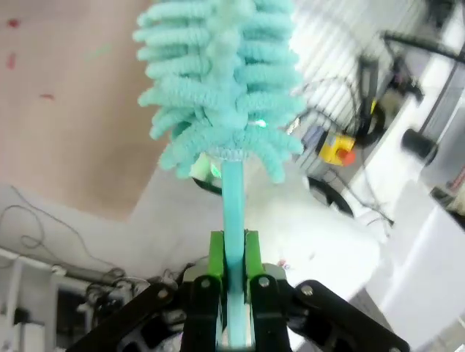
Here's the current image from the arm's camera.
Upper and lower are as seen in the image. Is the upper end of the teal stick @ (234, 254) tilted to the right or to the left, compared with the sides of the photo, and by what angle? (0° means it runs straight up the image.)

1° to the left

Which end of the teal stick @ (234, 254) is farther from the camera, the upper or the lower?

The lower end

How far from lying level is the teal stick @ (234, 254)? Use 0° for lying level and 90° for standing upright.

21°

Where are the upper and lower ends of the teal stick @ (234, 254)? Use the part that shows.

(233, 160) and (236, 347)

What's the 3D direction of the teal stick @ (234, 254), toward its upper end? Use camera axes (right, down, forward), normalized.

(-0.02, -0.98, -0.21)

